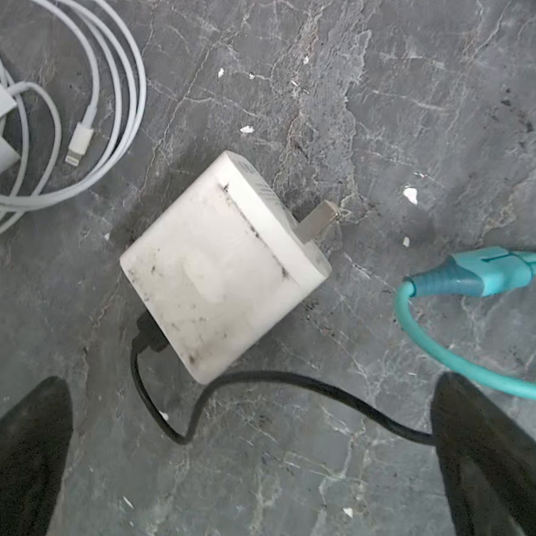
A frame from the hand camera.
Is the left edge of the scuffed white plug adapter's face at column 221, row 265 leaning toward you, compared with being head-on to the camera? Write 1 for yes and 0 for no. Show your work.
Normal (right, down, forward): x=-0.24, y=0.15, z=-0.96
Result: 0
